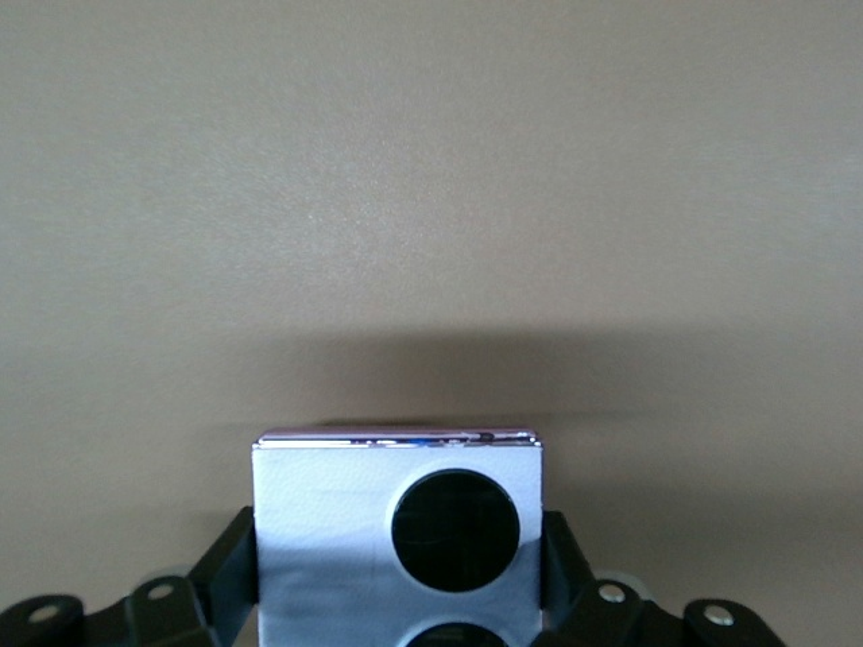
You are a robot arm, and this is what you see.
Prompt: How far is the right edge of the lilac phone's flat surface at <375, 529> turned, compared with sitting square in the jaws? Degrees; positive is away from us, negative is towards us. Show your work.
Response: Normal (right, down, forward): (-0.07, 0.03, -1.00)
Line between the fingertips: (1.00, -0.02, -0.01)
Result: -3

